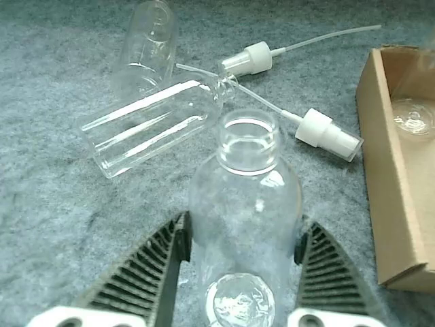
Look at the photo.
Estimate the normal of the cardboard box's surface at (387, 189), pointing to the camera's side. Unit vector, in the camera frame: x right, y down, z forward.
x=-0.99, y=-0.10, z=0.10
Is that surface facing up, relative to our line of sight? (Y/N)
Y
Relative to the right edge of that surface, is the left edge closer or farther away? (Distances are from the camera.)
farther away
